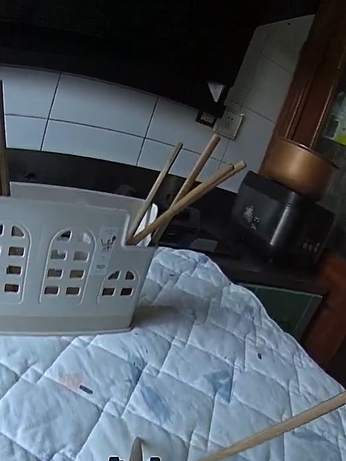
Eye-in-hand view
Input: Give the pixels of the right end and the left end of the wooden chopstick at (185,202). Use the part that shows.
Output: (243,160) and (128,246)
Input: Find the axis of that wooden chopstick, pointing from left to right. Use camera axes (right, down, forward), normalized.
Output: x=0.73, y=-0.56, z=-0.40
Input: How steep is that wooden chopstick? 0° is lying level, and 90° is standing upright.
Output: 57°
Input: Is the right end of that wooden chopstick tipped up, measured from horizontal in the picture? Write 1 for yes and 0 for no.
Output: 1
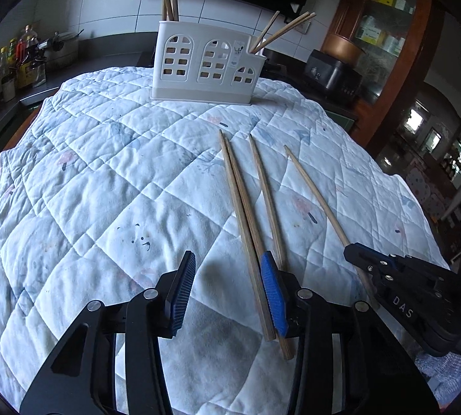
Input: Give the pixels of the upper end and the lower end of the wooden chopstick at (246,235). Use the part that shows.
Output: (219,130) and (270,340)
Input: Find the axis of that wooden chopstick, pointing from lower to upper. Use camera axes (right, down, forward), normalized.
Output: x=-0.17, y=-0.80, z=0.57
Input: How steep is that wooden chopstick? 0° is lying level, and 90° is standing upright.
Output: 1°
